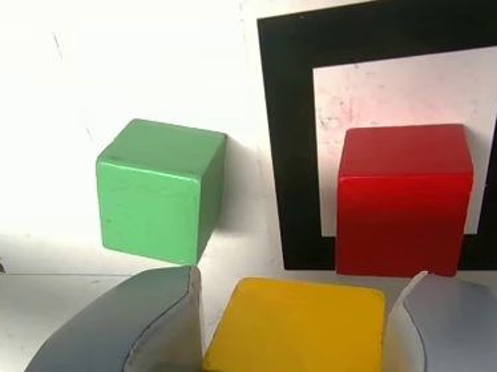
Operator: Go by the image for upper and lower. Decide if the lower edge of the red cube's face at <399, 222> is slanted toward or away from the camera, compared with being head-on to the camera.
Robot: away from the camera
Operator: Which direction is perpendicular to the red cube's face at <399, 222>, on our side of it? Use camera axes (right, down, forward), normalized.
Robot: (-0.20, 0.46, -0.87)
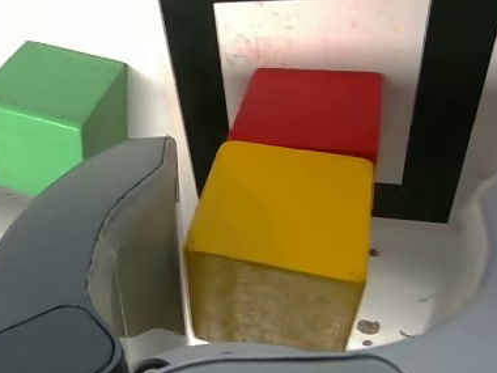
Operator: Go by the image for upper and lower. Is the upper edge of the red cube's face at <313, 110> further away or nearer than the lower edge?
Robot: further away
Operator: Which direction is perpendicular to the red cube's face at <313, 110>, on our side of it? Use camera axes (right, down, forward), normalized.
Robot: (-0.03, -0.73, -0.68)
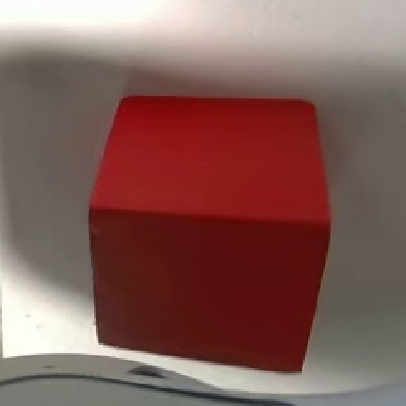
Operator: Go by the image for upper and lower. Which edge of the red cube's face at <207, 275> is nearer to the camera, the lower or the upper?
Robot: the upper edge
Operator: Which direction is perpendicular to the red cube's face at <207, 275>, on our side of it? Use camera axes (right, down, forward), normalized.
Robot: (-0.01, 0.56, -0.83)
